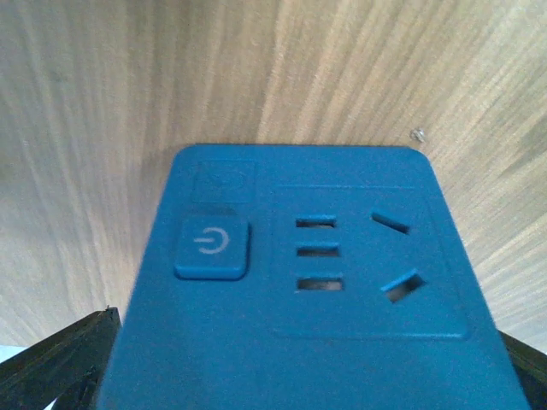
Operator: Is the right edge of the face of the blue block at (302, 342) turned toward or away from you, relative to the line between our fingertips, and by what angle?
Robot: 2° away from me.
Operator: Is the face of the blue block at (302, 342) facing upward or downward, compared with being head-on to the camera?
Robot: Upward.
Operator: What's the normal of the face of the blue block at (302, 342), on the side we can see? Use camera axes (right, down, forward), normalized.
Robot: (0.02, -0.62, -0.79)
